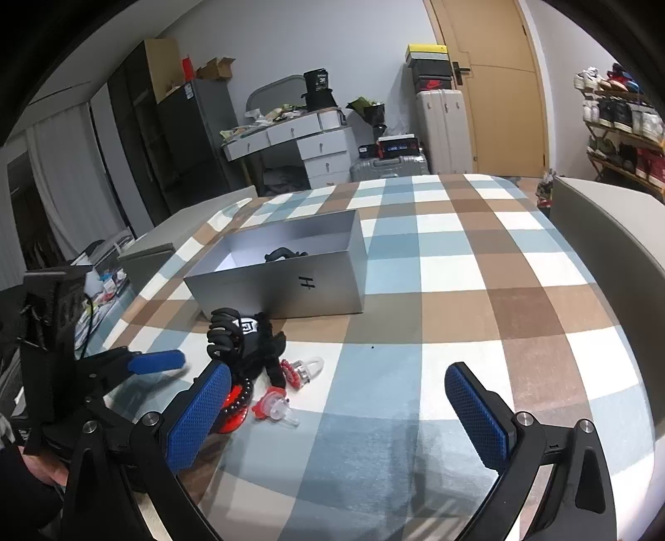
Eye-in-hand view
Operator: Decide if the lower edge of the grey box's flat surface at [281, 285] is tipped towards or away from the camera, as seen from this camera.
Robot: away from the camera
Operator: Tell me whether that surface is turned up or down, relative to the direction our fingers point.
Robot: down
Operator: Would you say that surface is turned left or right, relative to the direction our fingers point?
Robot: left
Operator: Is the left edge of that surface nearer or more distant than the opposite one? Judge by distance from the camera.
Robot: more distant
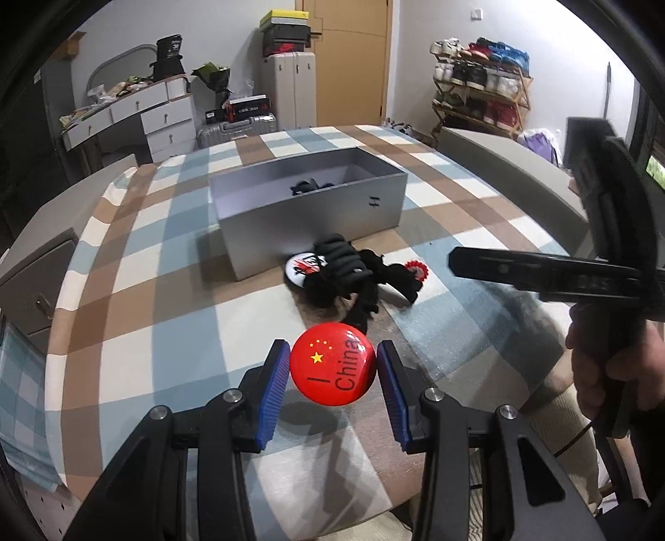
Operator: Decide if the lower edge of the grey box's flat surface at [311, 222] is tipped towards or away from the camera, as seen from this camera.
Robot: away from the camera
